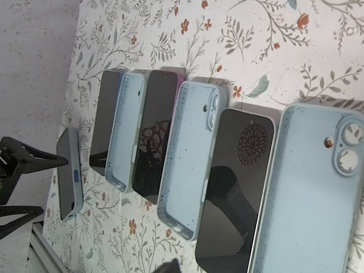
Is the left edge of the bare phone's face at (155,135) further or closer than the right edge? Further.
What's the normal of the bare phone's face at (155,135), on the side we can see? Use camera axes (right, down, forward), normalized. (-0.85, -0.07, -0.53)
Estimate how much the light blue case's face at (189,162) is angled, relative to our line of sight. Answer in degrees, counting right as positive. -55
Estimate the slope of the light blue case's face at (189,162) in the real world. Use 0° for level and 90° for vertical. 0°.
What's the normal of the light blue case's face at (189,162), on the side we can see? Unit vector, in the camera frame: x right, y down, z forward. (-0.84, -0.09, -0.54)
